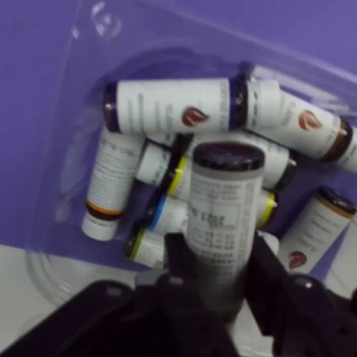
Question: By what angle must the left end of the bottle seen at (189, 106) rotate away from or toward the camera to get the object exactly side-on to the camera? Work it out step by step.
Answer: Ends: left (103, 110); right (279, 102)
Axis, right to left (right, down, forward): (-1.00, 0.03, -0.03)
Result: Turn it away from the camera by 4 deg.

